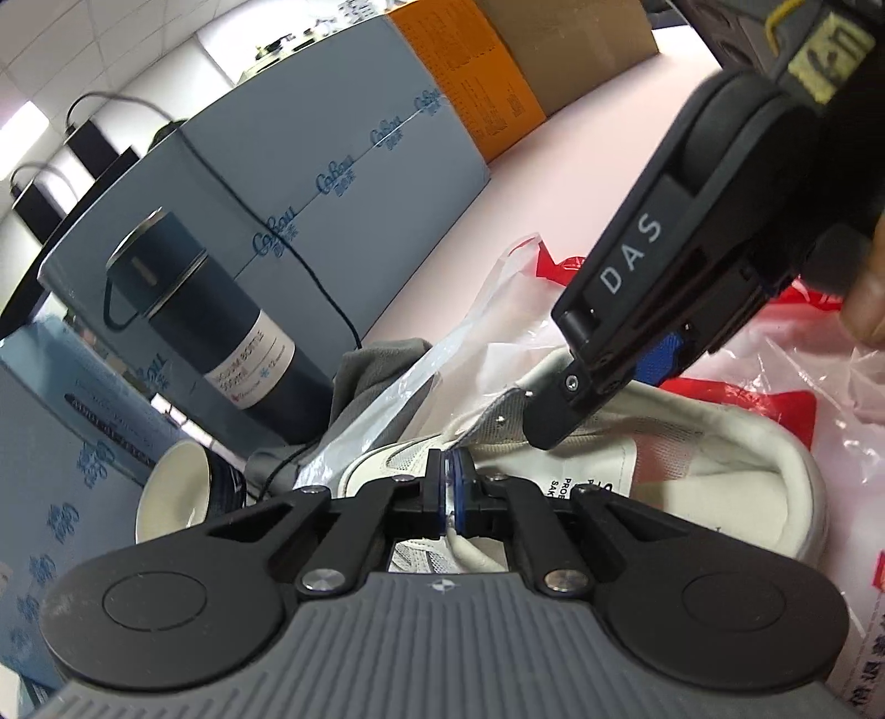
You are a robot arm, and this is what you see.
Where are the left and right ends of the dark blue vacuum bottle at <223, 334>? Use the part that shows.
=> <129, 234> and <325, 427>
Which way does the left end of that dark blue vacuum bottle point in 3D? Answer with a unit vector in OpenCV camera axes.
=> (-0.51, -0.64, -0.57)
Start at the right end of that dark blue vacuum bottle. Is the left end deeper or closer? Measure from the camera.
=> Closer
